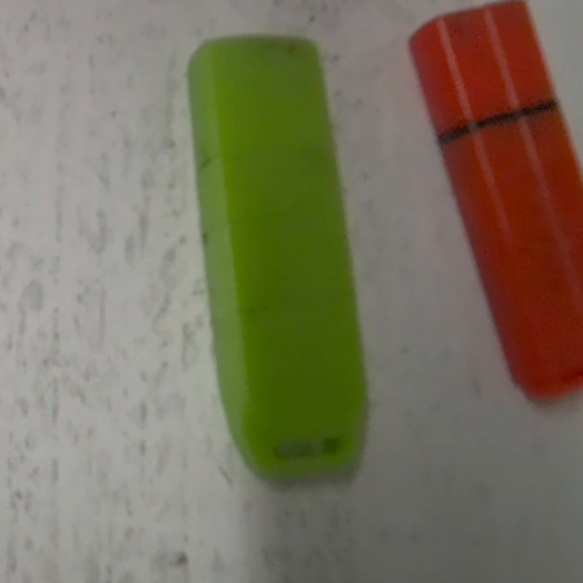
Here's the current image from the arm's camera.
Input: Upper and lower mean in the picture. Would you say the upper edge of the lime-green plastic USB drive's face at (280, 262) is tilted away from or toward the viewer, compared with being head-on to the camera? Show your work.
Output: Normal (right, down, forward): (0.44, -0.14, -0.88)
Result: Away.
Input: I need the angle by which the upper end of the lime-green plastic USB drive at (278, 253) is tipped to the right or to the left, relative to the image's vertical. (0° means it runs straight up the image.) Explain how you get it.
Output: Ends: upper (253, 30); lower (302, 476)
Result: Left by 6 deg.
